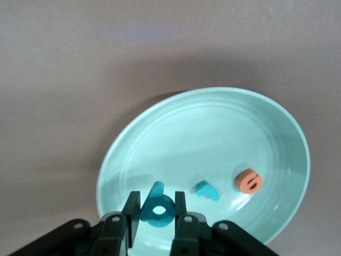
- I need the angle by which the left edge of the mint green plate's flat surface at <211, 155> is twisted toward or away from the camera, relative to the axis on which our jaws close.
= Toward by 7 deg
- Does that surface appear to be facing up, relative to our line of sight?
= No
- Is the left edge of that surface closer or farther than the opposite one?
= Closer
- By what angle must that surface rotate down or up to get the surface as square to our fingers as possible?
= Turn it up by 13 deg
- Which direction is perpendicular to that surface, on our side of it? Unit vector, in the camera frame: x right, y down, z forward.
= (0.14, 0.33, -0.93)
